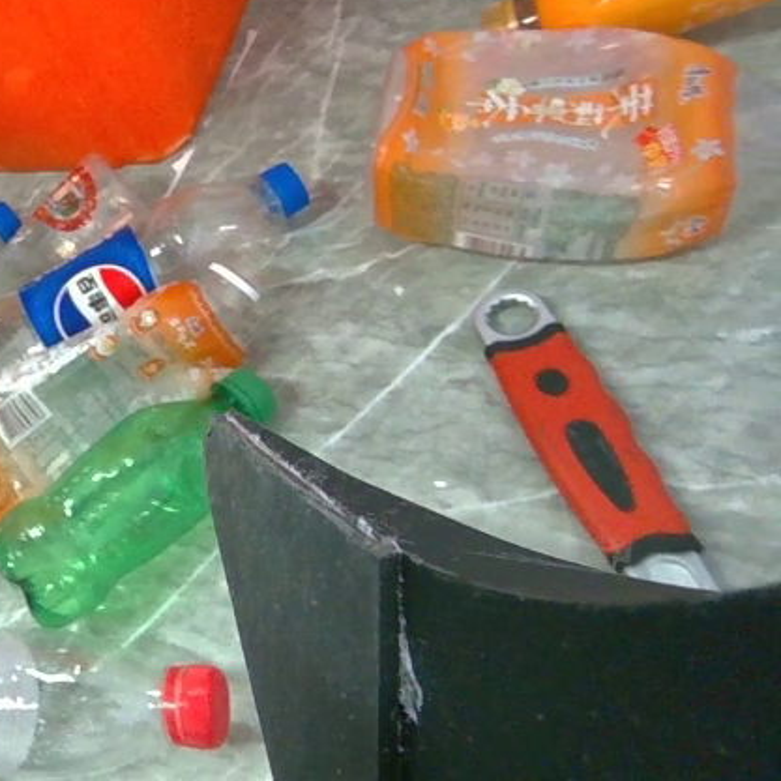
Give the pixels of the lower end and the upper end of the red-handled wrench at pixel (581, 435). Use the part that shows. (679, 598) and (497, 293)
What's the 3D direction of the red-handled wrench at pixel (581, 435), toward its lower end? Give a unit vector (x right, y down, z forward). (0.31, 0.80, -0.51)
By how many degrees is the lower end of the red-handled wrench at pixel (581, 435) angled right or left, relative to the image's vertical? Right by 31°
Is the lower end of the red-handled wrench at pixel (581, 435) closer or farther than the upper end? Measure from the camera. Closer
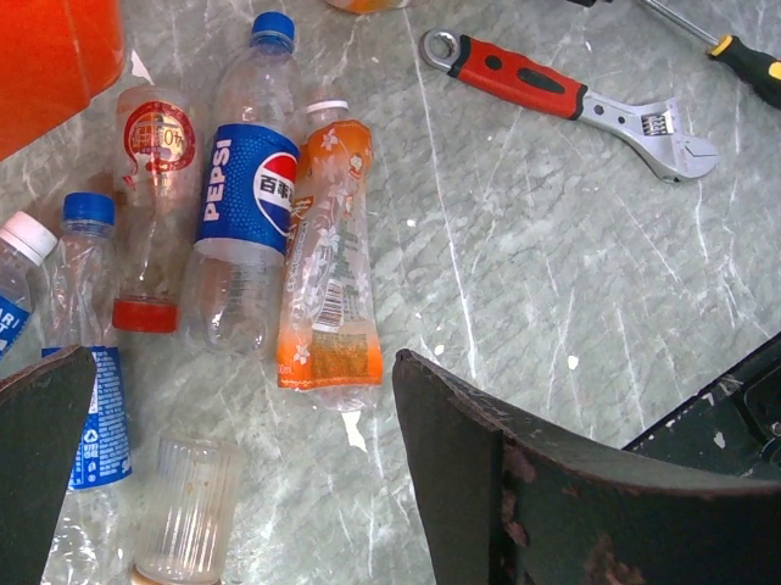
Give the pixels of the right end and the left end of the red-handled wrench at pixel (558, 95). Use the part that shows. (721, 157) and (420, 41)
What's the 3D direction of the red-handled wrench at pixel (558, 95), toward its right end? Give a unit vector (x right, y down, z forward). (0.90, 0.31, 0.31)
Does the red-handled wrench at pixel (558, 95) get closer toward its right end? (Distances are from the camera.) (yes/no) No
